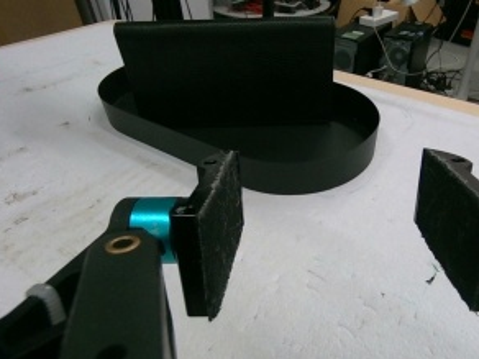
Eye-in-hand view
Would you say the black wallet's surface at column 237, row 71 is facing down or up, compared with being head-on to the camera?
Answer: Down.
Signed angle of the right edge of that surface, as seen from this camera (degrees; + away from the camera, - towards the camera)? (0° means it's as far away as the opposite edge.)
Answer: -7
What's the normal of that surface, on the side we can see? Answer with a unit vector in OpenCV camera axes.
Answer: (-0.10, 0.57, -0.82)
